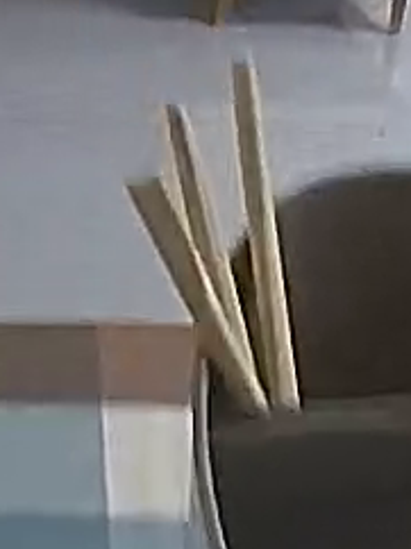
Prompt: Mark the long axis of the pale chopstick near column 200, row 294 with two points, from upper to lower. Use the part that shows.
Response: column 142, row 175 and column 258, row 413

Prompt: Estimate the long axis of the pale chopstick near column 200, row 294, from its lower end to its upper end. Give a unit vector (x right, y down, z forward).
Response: x=-0.38, y=-0.79, z=-0.49

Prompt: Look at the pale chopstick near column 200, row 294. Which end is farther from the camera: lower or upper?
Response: Lower.

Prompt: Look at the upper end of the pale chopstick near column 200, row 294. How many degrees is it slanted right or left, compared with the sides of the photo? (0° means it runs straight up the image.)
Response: Left by 26°.

